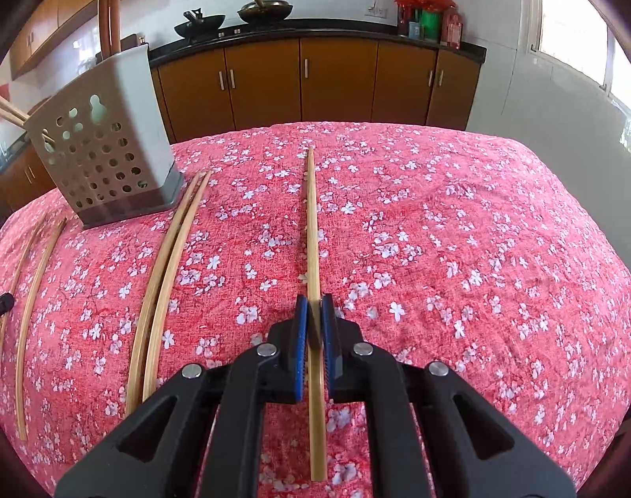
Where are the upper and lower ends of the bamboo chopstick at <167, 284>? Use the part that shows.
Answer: <208, 171> and <147, 401>
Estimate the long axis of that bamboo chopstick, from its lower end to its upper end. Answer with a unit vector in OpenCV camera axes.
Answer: x=-0.08, y=-0.78, z=0.63
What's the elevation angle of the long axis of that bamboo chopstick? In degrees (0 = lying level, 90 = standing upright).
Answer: 0 deg
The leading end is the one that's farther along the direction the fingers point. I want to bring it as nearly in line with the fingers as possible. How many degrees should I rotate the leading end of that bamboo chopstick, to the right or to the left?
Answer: turn it right by 5 deg
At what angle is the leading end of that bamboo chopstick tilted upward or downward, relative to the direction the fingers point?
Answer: up by 35 deg
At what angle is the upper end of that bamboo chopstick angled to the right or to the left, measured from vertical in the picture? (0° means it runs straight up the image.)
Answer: right by 15 deg
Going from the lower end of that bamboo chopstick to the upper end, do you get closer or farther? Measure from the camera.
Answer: farther
